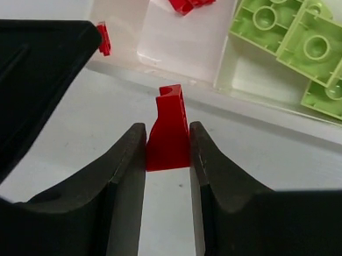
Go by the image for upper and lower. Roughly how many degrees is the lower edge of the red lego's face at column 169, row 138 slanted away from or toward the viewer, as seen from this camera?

away by 14°

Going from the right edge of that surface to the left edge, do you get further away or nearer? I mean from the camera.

further away

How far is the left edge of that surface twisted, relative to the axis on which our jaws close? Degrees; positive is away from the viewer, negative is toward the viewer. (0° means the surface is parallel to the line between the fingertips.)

6

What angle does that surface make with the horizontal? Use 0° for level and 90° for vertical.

17°

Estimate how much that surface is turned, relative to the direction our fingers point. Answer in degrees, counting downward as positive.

-45

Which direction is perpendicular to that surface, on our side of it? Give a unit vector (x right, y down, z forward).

x=-0.14, y=0.21, z=-0.97

